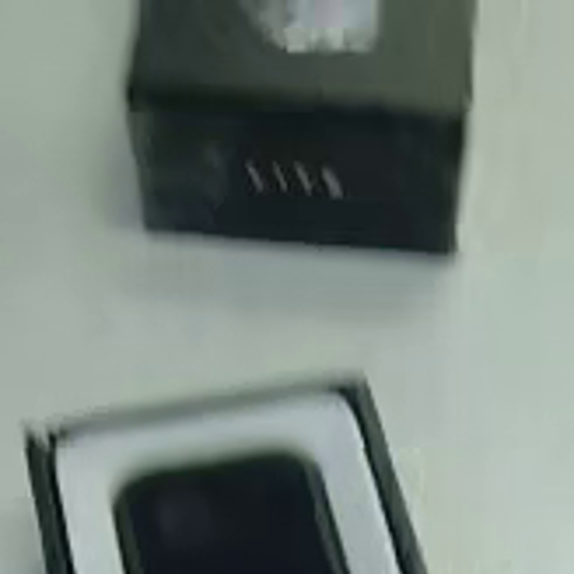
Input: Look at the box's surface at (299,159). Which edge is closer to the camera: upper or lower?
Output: Upper.
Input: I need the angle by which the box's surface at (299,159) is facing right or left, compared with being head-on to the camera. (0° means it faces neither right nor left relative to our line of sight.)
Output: 6° left.
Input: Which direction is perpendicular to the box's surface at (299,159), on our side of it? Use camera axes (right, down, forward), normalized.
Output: [-0.10, 0.61, -0.78]
